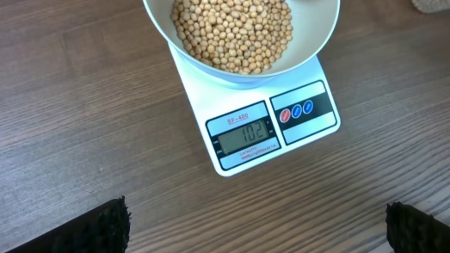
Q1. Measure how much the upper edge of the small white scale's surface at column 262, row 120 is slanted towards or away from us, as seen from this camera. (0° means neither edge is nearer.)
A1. Away from us by 2°.

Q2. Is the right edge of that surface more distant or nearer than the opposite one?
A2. More distant.

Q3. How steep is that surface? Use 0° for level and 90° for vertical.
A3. 8°.

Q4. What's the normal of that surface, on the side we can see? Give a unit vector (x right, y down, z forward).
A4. (0.11, -0.01, -0.99)

